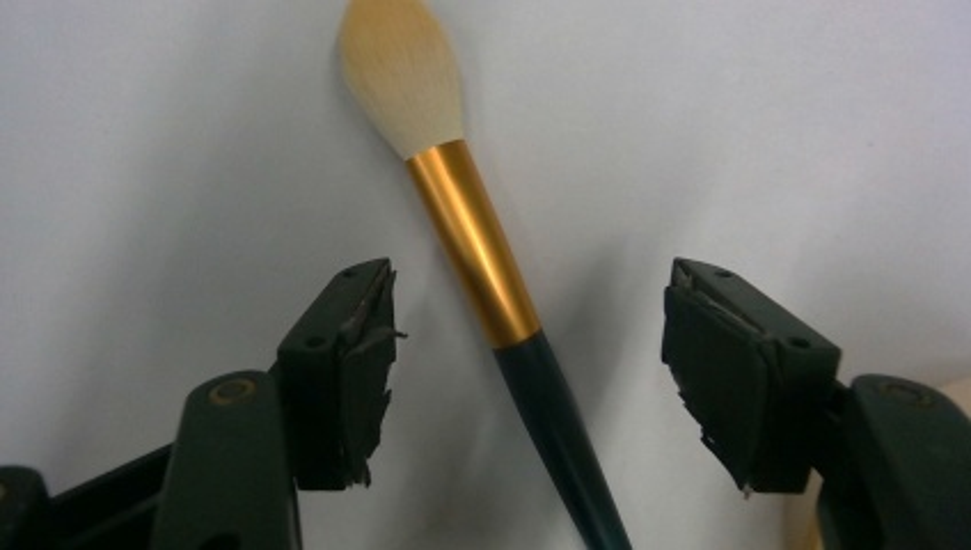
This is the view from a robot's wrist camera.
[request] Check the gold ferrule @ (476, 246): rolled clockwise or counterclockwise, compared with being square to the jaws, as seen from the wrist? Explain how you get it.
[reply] Ends: upper (432, 147); lower (519, 342)
Axis, lower to upper (right, down, forward): [-0.41, -0.91, -0.10]
Fingers: [-0.01, -0.31, 0.95]
Result: CCW.
